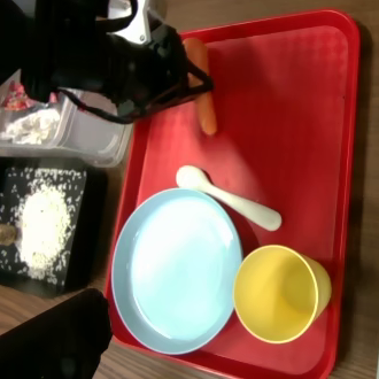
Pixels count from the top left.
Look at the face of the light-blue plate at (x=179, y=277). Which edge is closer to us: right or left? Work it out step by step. Normal (right, down, forward): x=-0.60, y=-0.17, z=-0.79
Result: the right edge
